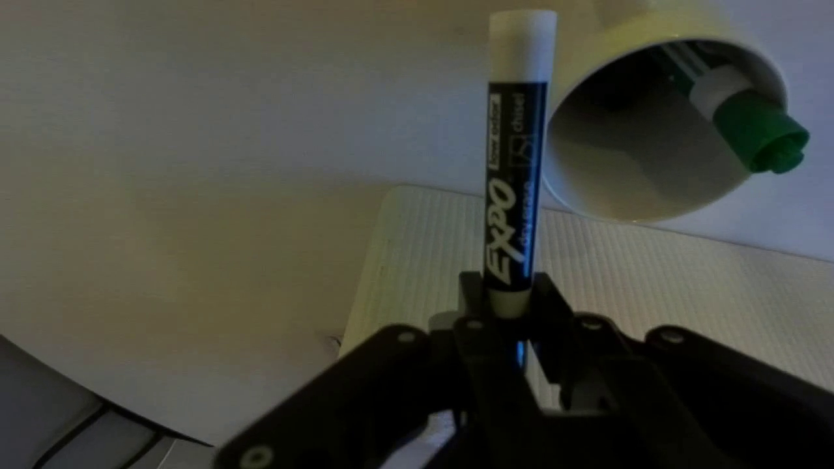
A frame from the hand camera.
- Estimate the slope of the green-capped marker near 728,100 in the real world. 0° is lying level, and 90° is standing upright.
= 69°.
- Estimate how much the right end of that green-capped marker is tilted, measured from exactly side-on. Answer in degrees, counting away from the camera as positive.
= -32
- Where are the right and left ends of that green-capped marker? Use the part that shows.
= 796,166 and 664,38
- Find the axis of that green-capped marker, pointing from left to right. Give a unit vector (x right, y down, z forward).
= [0.26, 0.78, -0.58]
